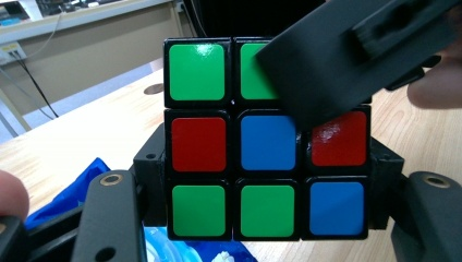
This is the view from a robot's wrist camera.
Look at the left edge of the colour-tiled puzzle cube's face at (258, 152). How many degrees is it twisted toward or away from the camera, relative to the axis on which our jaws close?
Away by 3°
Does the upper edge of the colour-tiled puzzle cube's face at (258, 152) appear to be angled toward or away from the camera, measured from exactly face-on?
Toward
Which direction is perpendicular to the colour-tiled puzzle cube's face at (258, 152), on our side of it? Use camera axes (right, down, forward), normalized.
x=-0.06, y=0.13, z=-0.99
